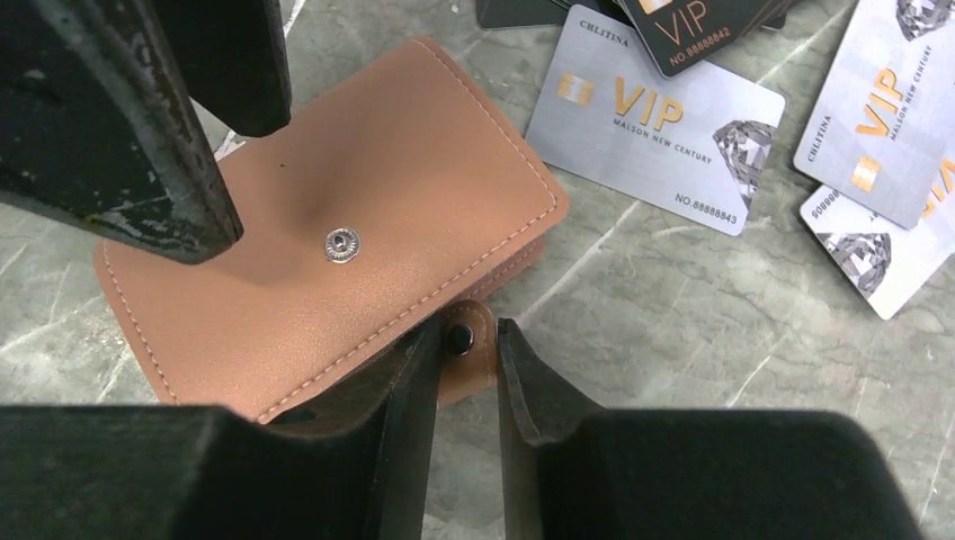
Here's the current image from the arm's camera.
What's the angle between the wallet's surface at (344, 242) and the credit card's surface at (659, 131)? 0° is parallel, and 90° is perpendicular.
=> 18 deg.
